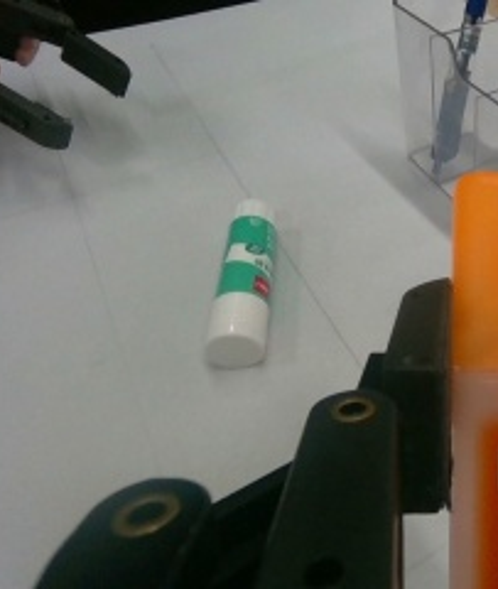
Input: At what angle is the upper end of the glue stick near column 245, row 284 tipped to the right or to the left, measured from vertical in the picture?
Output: Right by 7 degrees
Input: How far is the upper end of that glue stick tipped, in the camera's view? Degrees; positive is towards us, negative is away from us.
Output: -42
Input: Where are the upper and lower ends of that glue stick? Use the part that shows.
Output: column 256, row 201 and column 234, row 367
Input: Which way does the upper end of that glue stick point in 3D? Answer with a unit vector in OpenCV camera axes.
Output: x=0.09, y=-0.76, z=0.65
